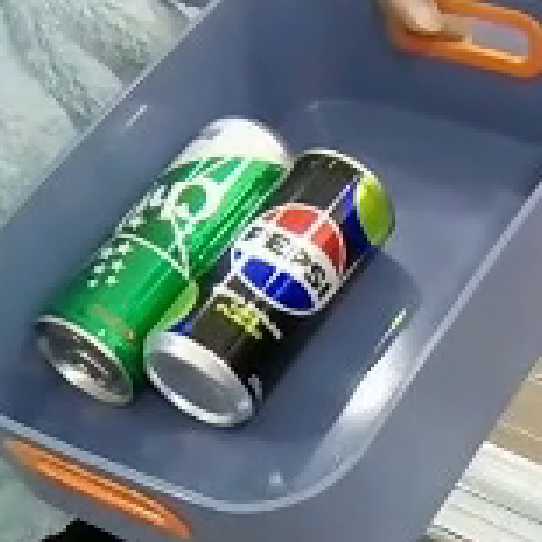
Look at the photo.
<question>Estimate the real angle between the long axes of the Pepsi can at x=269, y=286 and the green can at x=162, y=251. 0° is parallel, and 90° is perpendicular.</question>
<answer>3 degrees</answer>
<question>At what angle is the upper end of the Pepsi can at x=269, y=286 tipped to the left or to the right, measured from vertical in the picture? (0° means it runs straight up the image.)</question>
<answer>39 degrees to the right</answer>
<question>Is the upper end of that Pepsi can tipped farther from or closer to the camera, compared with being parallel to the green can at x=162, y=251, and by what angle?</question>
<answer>2 degrees closer to the camera</answer>
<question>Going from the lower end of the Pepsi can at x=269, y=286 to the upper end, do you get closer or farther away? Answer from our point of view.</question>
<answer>farther away</answer>
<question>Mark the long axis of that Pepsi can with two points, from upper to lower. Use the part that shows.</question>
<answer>x=366, y=169 and x=174, y=406</answer>
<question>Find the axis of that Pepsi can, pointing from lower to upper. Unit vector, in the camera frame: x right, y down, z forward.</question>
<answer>[0.57, -0.71, 0.42]</answer>
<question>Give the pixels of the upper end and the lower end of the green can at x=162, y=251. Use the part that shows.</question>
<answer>x=265, y=126 and x=62, y=378</answer>
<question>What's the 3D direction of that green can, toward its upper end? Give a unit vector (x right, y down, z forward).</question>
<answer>[0.53, -0.71, 0.45]</answer>
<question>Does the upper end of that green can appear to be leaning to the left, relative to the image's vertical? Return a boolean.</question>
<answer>false</answer>
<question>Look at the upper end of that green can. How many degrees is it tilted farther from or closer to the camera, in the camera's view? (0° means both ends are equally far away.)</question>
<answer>25 degrees farther from the camera</answer>
